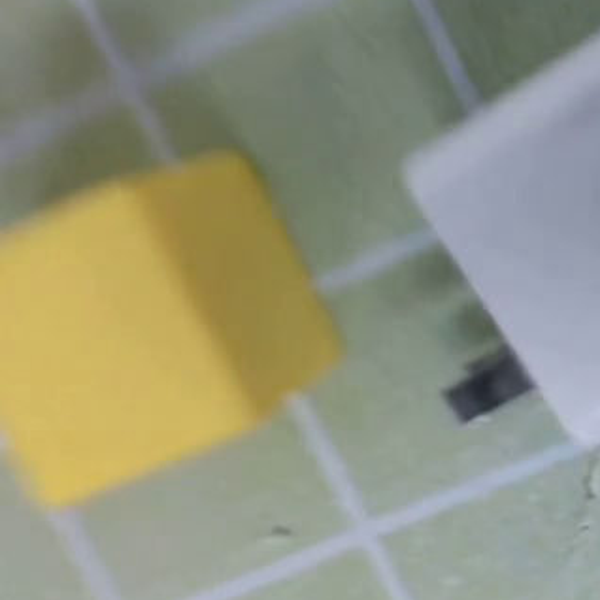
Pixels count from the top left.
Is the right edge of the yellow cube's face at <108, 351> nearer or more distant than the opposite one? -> Nearer.
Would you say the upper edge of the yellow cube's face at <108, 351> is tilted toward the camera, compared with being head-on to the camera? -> Yes.
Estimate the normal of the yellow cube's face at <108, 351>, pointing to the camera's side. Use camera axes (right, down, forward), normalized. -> x=-0.37, y=0.26, z=-0.89
